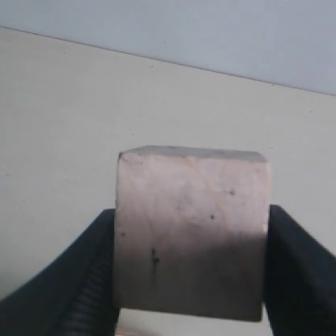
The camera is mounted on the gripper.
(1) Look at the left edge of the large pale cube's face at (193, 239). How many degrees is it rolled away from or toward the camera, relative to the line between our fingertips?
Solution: 5 degrees away from the camera
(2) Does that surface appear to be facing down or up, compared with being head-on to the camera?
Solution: down
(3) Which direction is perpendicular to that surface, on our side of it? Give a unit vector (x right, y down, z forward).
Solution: x=-0.12, y=0.15, z=-0.98
